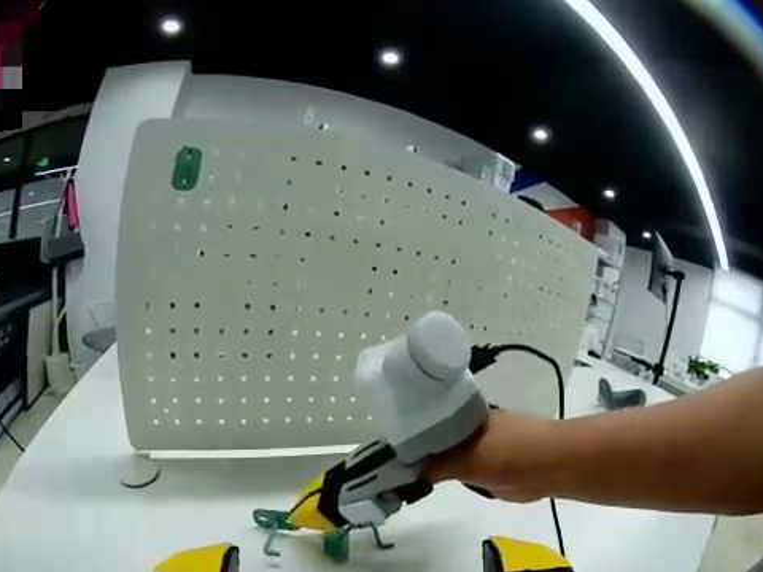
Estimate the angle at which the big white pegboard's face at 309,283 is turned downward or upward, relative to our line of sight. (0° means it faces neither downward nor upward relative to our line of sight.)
Down by 7 deg.
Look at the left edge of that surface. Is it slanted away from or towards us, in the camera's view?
Towards.
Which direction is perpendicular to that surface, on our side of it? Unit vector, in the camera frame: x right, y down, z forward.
[0.42, 0.13, -0.90]
